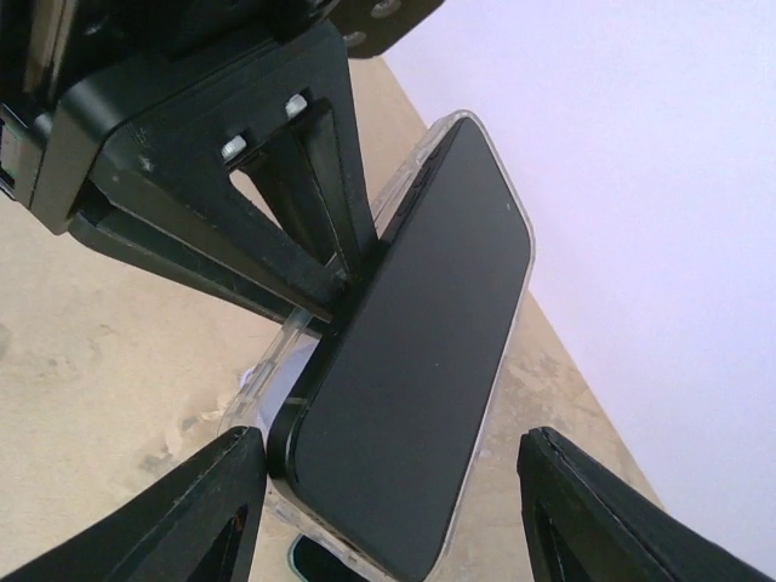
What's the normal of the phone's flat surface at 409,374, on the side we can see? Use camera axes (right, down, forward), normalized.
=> (0.77, -0.13, -0.63)
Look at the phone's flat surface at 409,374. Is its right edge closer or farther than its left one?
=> Farther
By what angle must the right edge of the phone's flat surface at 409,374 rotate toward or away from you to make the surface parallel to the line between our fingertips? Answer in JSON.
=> {"turn": "toward", "degrees": 51}
